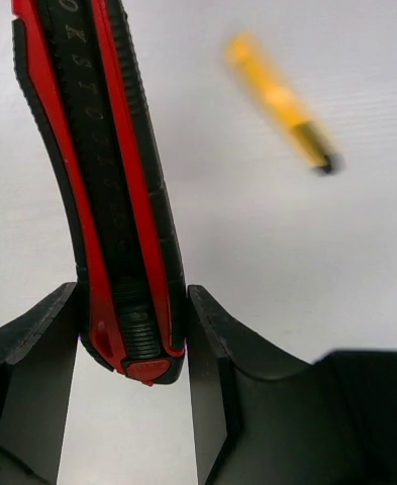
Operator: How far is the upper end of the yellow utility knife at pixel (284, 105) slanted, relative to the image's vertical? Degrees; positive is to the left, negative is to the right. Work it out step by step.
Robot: Ends: upper (233, 37); lower (332, 172)
Result: 36
